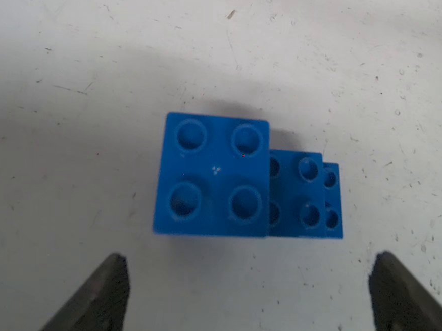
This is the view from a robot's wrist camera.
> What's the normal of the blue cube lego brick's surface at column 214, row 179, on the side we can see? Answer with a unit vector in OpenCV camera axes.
x=0.09, y=-0.13, z=-0.99
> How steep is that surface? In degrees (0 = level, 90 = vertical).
2 degrees.
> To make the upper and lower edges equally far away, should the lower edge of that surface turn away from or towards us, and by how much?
Turn it away from us by 5 degrees.
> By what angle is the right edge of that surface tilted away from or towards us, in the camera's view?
Away by 4 degrees.
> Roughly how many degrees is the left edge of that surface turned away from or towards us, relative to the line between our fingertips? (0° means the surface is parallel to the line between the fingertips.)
Towards by 9 degrees.
